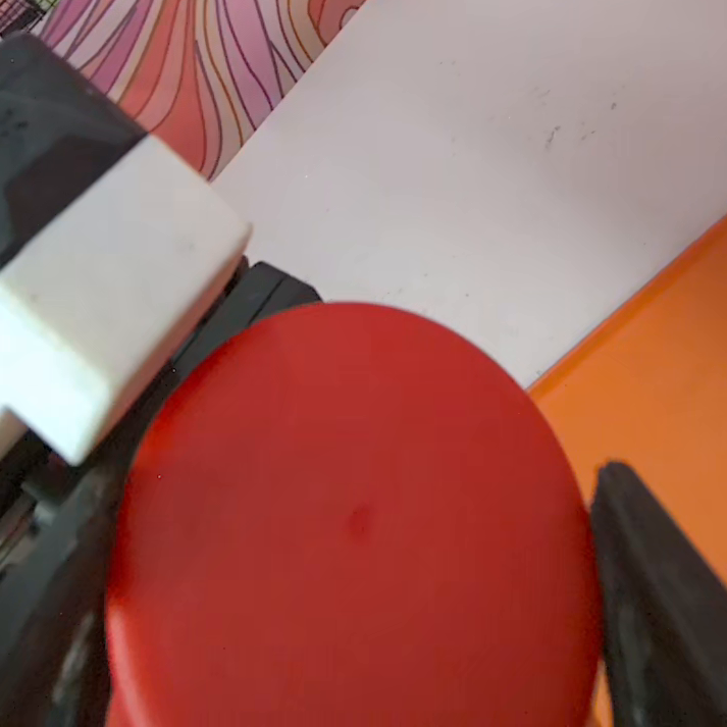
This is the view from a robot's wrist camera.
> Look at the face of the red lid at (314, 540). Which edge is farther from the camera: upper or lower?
upper
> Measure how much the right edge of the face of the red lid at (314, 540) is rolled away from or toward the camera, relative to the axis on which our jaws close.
away by 6°
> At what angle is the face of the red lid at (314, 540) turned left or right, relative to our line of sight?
right by 3°
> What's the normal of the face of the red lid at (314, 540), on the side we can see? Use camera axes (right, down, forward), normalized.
(0.10, -0.33, -0.94)
